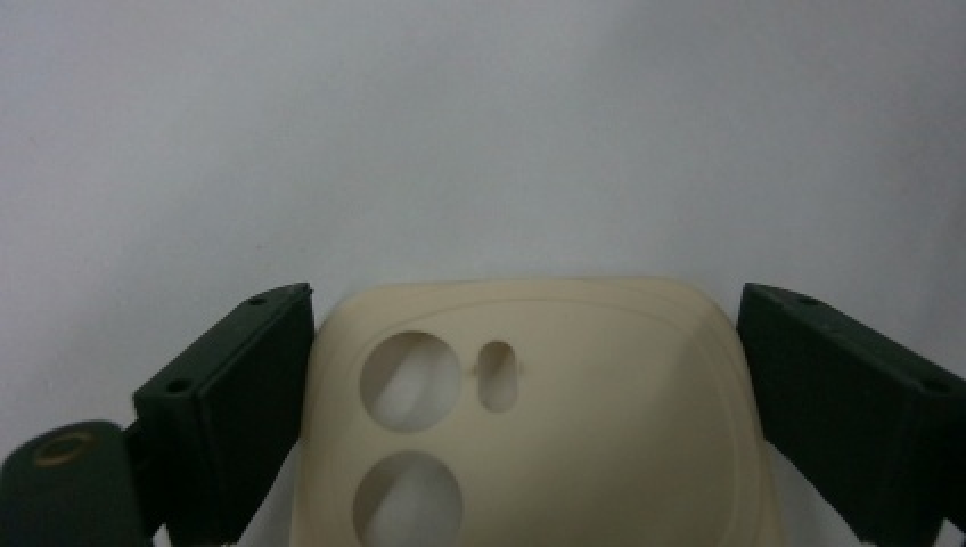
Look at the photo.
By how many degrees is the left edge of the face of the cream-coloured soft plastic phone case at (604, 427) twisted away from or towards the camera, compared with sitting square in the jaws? 2 deg towards.
